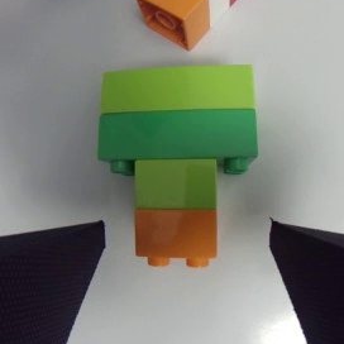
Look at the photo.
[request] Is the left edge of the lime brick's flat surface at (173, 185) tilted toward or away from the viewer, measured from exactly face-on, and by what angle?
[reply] 8° away.
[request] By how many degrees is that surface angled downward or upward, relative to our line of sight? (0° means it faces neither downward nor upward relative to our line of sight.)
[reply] 1° up.
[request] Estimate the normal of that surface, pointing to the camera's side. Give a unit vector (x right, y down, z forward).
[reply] [-0.14, -0.07, -0.99]
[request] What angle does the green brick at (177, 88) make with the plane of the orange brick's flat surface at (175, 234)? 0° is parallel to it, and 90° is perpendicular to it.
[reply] 1°.
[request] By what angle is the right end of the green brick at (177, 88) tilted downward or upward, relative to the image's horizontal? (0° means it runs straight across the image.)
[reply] 2° up.
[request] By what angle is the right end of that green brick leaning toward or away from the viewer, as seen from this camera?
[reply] 8° toward.
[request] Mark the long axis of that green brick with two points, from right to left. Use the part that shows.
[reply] (253, 87) and (100, 92)
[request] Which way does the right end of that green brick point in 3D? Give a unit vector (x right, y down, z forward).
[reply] [0.99, 0.00, -0.15]
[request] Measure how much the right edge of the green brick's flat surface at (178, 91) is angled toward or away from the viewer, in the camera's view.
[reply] 7° toward.
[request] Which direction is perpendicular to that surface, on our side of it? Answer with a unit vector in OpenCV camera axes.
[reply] [-0.15, -0.07, -0.99]
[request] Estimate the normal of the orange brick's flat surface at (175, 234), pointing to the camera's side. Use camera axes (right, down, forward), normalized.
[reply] [-0.13, -0.04, -0.99]
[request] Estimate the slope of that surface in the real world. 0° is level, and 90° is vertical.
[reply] 2°.
